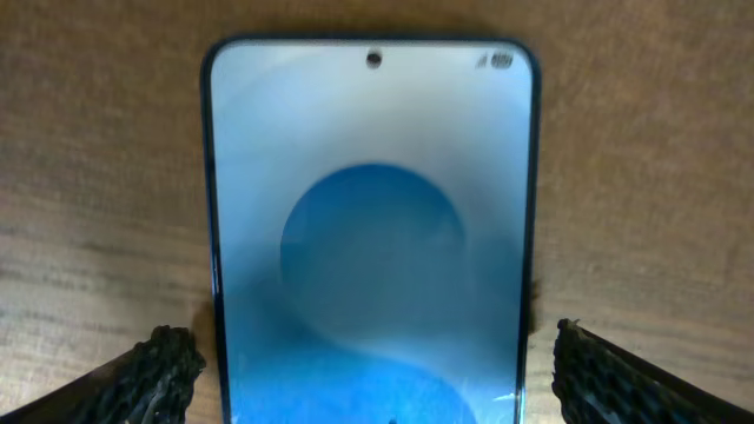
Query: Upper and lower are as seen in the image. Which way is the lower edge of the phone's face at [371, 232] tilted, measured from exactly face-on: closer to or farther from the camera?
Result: farther from the camera
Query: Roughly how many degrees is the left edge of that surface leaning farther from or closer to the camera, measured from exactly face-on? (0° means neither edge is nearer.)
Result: closer to the camera by 3°
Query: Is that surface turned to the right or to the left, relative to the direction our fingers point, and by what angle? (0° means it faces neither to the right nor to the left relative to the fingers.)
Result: to the right by 4°
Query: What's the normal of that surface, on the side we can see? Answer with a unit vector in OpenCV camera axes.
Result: (0.06, 0.12, -0.99)
